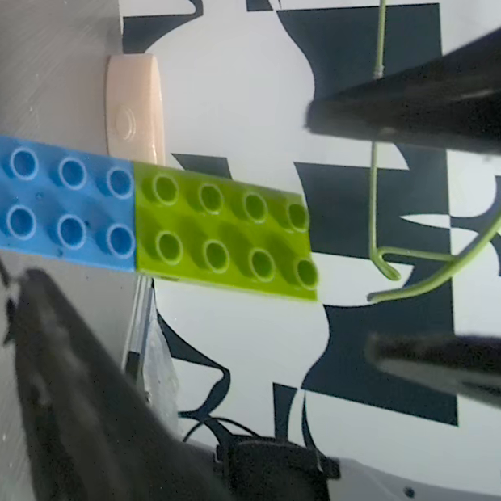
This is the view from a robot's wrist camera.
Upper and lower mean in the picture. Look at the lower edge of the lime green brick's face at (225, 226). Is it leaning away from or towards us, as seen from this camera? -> Towards us.
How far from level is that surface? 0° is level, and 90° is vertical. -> 53°.
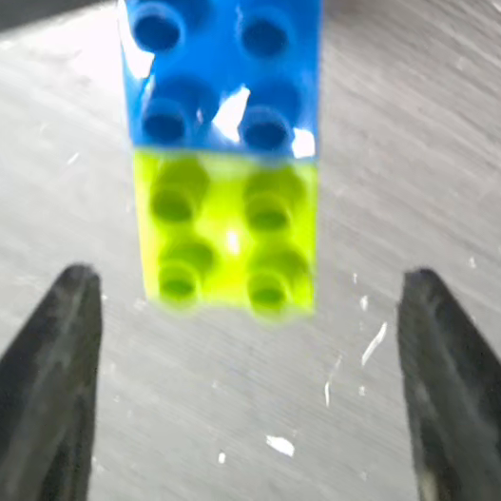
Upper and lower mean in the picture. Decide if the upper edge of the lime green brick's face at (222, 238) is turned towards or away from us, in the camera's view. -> Towards us.
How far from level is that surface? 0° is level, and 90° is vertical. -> 5°.
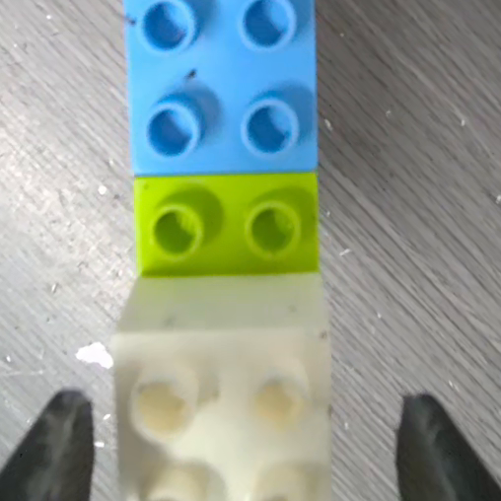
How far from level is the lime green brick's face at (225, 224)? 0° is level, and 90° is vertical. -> 8°.
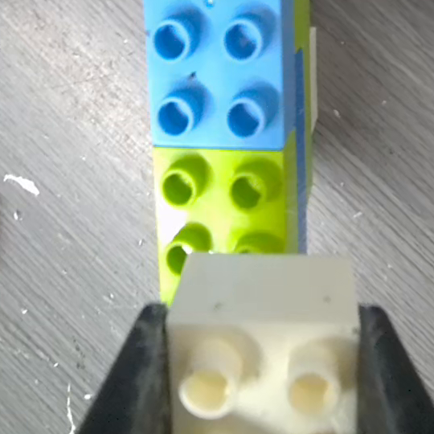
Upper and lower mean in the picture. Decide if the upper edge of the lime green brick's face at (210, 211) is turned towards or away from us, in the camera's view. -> Towards us.
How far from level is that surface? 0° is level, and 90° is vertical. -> 2°.
